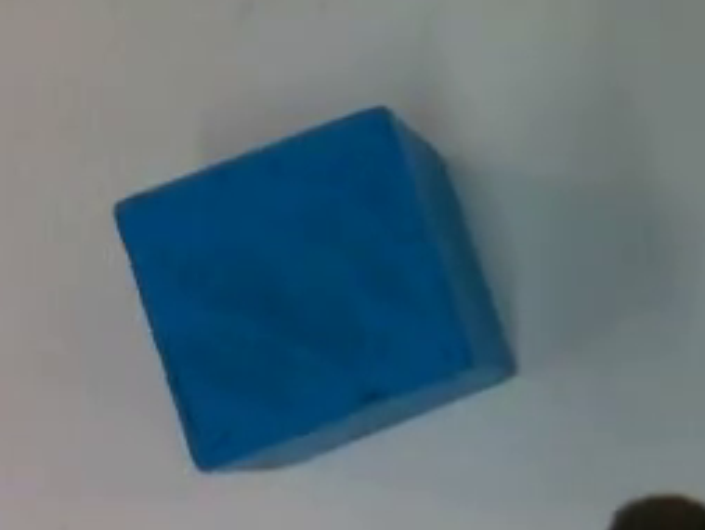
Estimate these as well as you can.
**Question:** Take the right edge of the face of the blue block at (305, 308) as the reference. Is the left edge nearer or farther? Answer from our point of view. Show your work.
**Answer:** Normal (right, down, forward): x=-0.23, y=-0.12, z=-0.97
Result: farther

